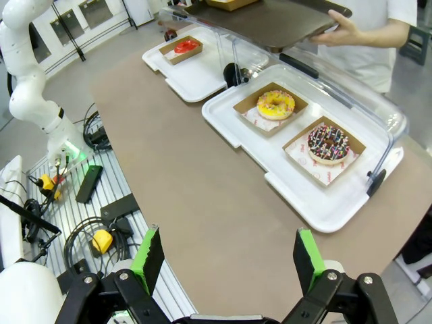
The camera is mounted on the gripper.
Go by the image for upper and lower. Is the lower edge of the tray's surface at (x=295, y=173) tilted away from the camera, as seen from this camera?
No.
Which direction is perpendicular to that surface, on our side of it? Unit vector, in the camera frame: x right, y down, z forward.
x=-0.21, y=-0.56, z=-0.80
